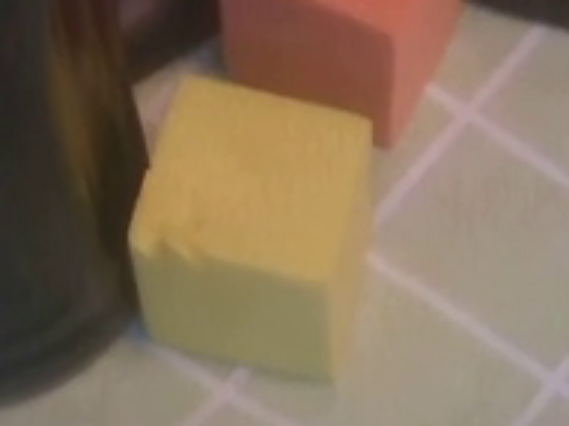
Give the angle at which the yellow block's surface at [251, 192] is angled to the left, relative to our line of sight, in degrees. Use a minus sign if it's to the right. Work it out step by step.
Normal (right, down, forward): [-0.01, -0.52, -0.85]
Result: 2

